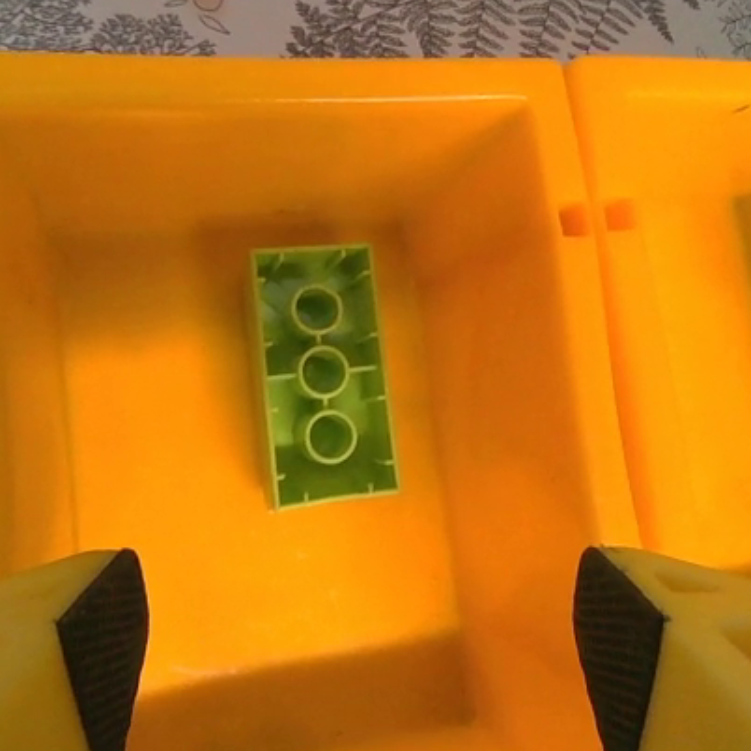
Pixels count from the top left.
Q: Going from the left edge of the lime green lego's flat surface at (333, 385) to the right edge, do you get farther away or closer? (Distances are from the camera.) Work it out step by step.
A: Normal (right, down, forward): [0.21, -0.10, -0.97]
Result: Farther away
